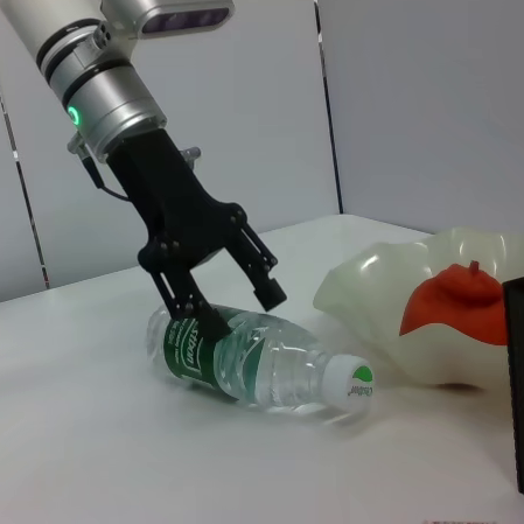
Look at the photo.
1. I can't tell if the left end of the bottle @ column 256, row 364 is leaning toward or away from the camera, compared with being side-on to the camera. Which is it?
away from the camera
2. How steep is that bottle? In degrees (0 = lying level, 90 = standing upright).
2°
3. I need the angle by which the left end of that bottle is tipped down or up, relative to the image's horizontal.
11° up
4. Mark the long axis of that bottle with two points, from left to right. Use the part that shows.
column 145, row 343 and column 373, row 387
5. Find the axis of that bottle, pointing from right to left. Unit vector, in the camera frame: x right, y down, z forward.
[-0.84, -0.07, 0.54]
